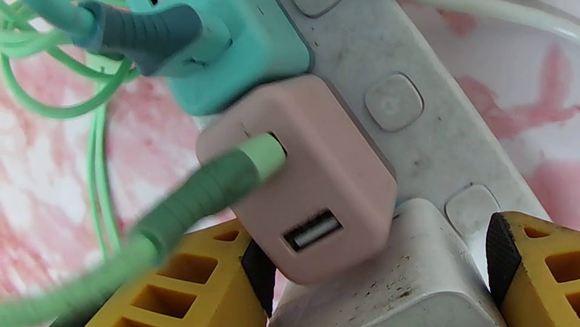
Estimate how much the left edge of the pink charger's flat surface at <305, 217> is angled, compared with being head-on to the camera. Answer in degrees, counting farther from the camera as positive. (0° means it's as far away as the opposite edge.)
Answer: 7
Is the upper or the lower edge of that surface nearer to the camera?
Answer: upper
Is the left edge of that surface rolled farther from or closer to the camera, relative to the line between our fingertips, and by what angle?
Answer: 1° closer
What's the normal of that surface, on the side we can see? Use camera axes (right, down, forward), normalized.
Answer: x=-0.15, y=0.27, z=-0.95
